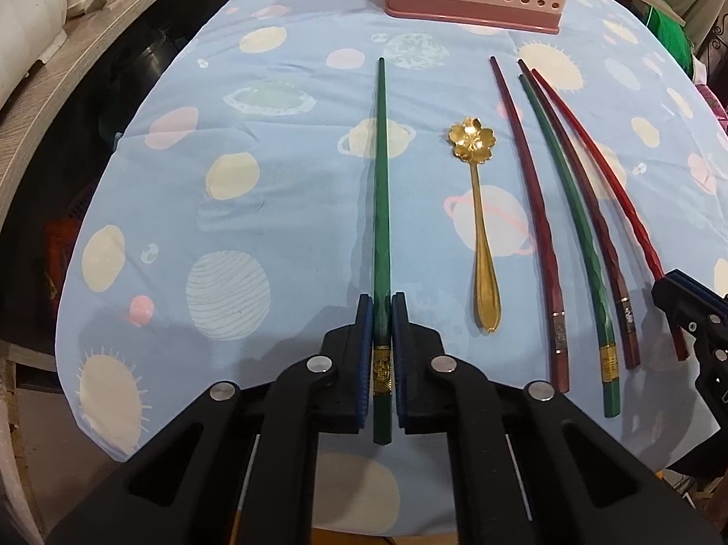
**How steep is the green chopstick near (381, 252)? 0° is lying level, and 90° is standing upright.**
6°.

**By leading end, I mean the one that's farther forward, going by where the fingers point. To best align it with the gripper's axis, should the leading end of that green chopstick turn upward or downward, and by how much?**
Turn it downward by 42°.

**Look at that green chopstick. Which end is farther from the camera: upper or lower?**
The upper end.

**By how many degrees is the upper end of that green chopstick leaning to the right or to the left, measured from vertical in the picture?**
0°.

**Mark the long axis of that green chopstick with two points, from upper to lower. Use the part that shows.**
(380, 57) and (383, 444)

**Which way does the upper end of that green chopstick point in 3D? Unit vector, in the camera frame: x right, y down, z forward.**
[0.02, -0.92, 0.39]

